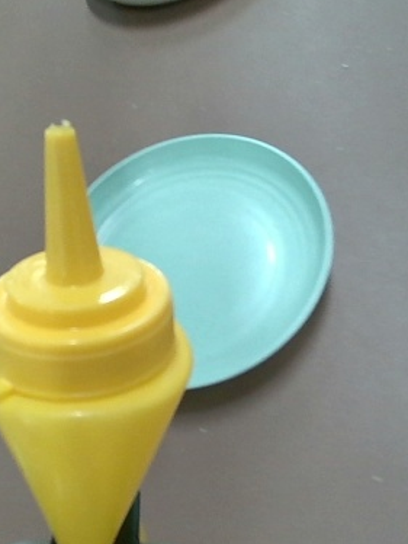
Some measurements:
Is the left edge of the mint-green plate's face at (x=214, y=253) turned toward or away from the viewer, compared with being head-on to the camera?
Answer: away
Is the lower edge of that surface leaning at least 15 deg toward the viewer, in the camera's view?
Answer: yes
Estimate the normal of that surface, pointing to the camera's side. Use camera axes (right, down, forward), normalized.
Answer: x=-0.24, y=-0.46, z=-0.85
